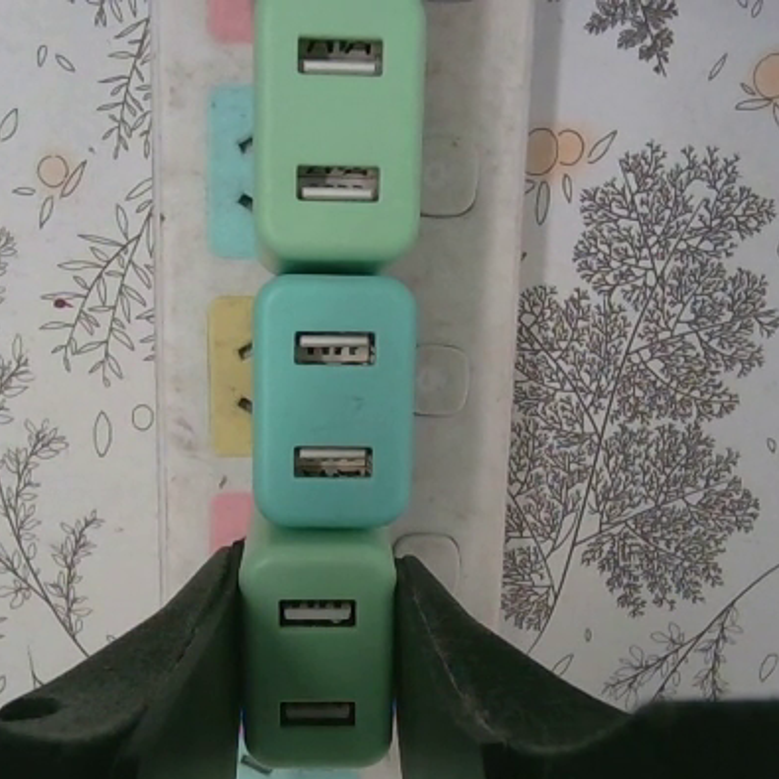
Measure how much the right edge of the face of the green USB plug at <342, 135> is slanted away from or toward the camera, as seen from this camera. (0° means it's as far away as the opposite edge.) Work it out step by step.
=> Normal (right, down, forward): [0.10, 0.07, -0.99]
Result: 2° away from the camera
